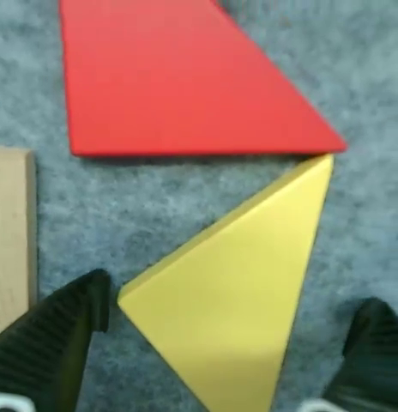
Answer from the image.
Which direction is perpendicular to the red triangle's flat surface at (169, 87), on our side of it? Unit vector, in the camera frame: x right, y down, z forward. (0.10, 0.26, -0.96)
